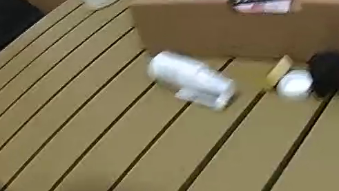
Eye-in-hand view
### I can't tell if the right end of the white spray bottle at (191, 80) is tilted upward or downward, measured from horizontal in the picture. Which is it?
down

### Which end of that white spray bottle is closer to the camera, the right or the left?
right

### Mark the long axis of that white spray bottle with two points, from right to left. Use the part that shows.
(232, 100) and (150, 60)

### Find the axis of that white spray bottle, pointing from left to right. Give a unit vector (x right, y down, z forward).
[0.70, 0.37, -0.62]

